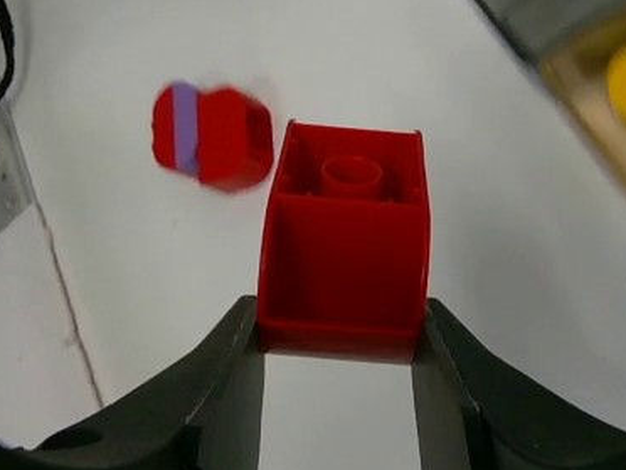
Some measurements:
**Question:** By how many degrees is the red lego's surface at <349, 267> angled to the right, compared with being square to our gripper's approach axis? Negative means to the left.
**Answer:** -4

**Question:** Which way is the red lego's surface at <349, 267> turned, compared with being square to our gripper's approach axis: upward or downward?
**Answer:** upward

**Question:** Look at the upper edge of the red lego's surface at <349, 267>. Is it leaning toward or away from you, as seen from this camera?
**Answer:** toward me

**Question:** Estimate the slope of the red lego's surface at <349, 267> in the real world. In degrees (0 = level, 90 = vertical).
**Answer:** 32 deg

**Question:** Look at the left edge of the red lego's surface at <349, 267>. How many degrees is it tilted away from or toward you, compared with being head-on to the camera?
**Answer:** away from me by 3 deg

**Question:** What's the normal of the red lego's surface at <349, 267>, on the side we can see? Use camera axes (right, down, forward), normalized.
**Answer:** (-0.10, 0.19, -0.98)

